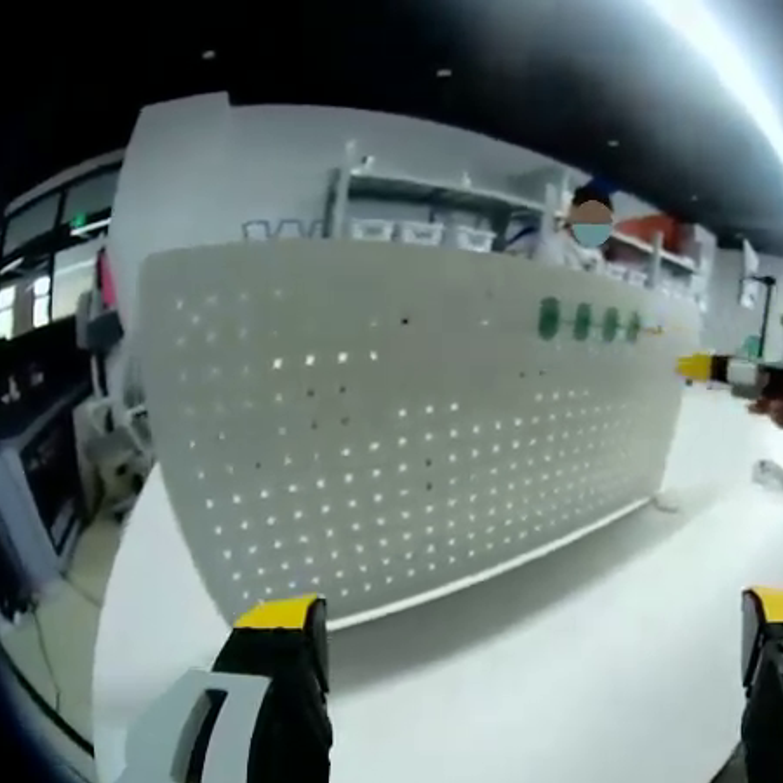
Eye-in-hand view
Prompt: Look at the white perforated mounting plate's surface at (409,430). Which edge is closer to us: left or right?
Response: The left edge

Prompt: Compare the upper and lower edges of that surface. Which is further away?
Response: The lower edge

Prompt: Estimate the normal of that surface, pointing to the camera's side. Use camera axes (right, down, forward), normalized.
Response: x=0.32, y=0.25, z=-0.91

